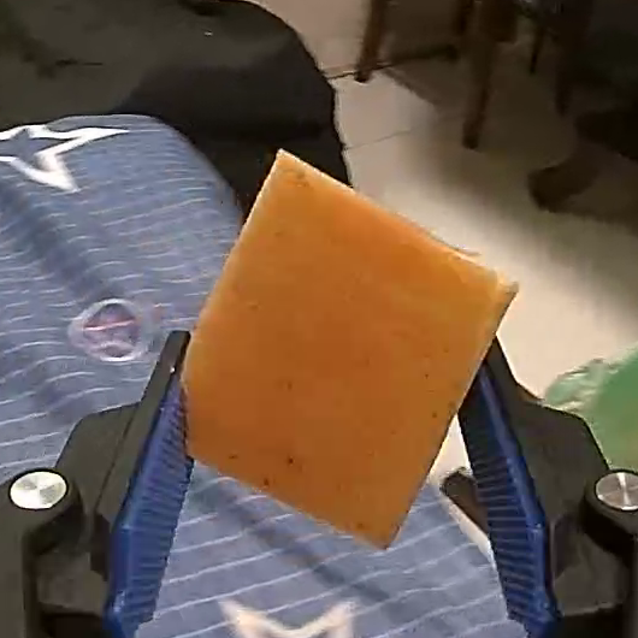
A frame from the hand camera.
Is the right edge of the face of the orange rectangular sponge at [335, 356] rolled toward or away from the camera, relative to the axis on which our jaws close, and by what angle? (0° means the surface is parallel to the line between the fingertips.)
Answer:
11° toward the camera
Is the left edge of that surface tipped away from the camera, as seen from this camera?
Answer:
yes
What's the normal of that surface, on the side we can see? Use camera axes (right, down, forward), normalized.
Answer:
[-0.21, 0.06, -0.98]
